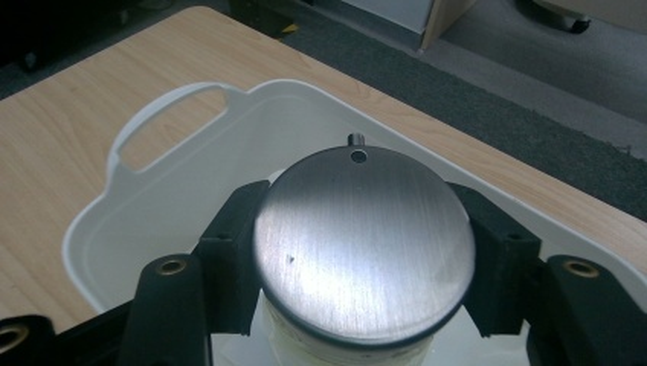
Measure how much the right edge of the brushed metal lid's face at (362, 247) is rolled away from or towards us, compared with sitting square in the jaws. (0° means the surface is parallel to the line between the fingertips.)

towards by 1 degree

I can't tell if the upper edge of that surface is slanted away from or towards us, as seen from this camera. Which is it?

away

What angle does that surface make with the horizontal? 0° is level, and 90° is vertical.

3 degrees

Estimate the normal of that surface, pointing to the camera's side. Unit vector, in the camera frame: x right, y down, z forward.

[-0.01, -0.57, -0.82]

